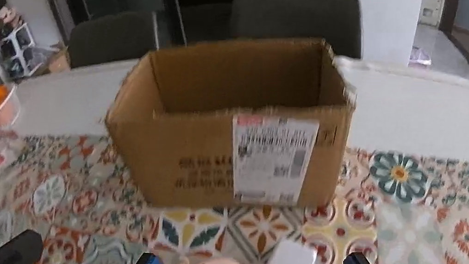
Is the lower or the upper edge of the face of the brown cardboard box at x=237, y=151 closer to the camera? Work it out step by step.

Normal (right, down, forward): x=-0.09, y=0.68, z=-0.73
Result: upper

